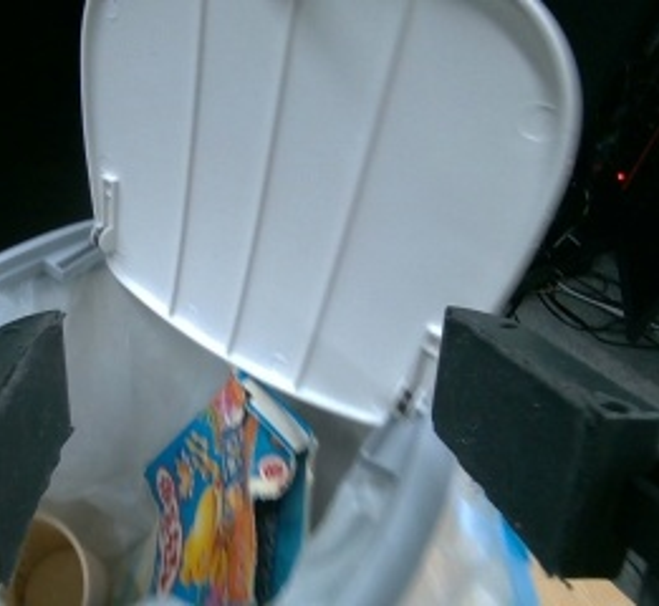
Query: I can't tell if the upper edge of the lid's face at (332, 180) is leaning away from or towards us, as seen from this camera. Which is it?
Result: towards
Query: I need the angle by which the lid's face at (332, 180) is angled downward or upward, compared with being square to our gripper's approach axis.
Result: down by 14 degrees
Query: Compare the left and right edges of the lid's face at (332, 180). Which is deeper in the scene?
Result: left
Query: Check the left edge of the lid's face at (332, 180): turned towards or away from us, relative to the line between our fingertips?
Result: away
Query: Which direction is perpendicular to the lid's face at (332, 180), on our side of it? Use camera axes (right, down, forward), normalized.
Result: (-0.46, 0.41, -0.79)
